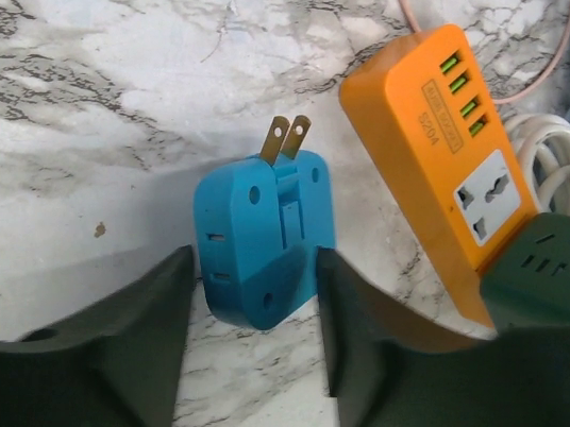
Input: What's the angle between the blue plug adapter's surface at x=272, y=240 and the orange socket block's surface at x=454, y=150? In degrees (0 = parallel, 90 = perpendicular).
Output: 25 degrees.
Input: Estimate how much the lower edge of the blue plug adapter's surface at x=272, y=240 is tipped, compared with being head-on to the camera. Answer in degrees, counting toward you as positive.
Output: -4
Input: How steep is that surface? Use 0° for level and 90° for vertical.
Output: 24 degrees.
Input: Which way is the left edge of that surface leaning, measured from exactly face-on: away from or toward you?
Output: Toward me.
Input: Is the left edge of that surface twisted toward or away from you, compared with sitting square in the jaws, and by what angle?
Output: Toward me by 48 degrees.
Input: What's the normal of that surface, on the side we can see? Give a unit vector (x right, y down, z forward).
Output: (0.76, 0.01, -0.65)
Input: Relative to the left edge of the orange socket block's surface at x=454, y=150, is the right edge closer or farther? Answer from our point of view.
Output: Farther.
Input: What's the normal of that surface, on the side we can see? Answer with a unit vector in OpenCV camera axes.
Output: (0.44, 0.14, -0.89)
